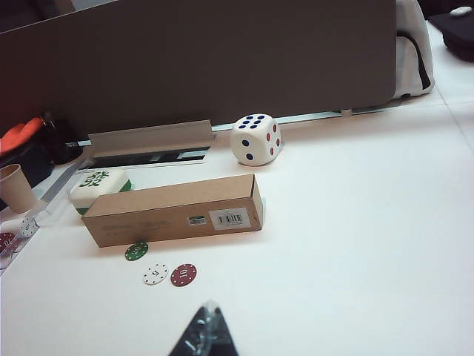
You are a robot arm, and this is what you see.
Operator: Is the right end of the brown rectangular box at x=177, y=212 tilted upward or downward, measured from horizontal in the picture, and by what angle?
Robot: 7° up
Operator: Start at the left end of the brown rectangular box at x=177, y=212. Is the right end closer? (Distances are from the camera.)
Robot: yes
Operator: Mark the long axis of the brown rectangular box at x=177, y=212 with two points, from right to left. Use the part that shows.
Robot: x=262, y=201 and x=83, y=224
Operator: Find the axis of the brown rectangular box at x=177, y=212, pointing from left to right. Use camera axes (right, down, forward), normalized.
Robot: [0.97, -0.14, -0.21]
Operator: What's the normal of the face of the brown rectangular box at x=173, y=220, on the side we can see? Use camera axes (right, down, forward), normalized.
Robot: [-0.12, 0.54, -0.84]
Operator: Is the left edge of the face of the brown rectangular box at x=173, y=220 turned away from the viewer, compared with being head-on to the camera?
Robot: yes
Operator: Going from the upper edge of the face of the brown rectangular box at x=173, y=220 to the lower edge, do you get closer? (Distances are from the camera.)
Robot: no
